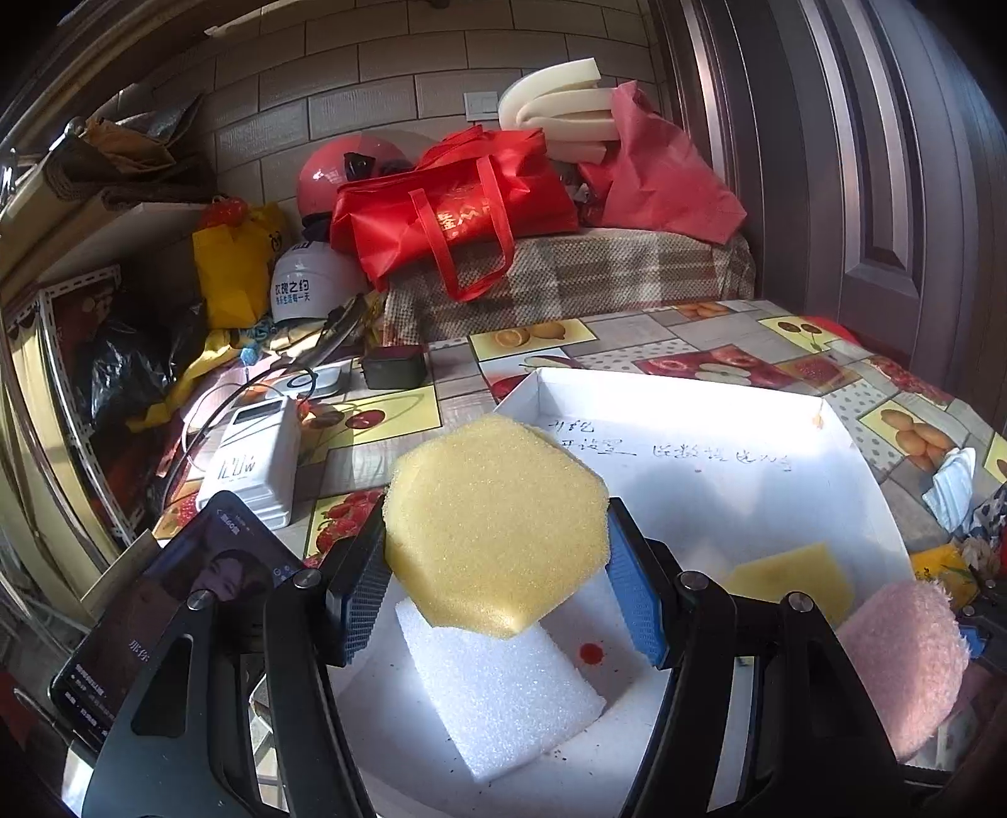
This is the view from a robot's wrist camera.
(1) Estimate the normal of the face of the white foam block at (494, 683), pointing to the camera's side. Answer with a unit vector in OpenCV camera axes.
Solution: (-0.07, -0.85, -0.52)
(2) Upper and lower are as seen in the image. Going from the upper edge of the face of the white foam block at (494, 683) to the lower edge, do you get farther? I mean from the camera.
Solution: no
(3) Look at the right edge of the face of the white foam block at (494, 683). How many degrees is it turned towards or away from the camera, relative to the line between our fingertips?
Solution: 5 deg towards
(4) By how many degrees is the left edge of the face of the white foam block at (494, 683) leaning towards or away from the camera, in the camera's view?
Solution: 5 deg away
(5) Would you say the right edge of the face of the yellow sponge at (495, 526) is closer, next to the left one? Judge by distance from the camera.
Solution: no
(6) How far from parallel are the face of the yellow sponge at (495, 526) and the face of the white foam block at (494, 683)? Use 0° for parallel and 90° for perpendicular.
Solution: 25 deg
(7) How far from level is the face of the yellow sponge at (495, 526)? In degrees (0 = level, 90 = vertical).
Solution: 29 deg
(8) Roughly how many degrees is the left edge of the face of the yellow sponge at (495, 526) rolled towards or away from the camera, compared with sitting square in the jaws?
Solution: 7 deg towards
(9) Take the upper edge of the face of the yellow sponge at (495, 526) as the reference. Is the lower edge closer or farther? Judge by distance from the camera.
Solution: closer
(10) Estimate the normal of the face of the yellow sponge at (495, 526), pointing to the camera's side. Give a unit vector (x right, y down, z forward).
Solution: (0.15, -0.59, -0.79)
